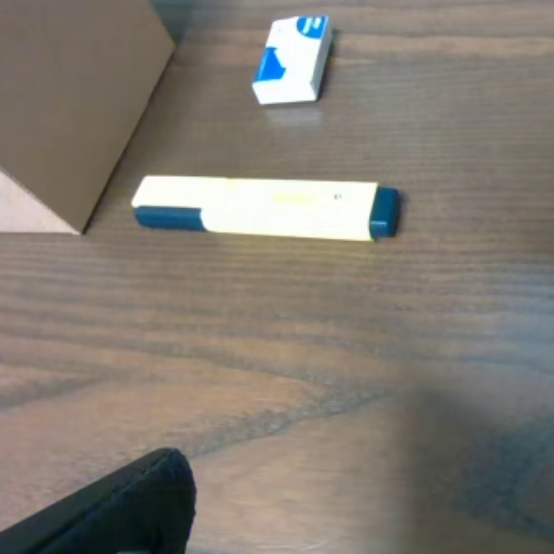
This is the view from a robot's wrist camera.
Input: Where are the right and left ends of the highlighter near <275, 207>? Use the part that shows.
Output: <399, 211> and <132, 203>
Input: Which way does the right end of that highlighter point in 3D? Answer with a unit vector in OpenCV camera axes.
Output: [0.90, 0.04, -0.44]
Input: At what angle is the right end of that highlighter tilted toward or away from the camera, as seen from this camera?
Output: 27 deg toward the camera
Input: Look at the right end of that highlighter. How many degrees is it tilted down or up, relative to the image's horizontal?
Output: 2 deg down
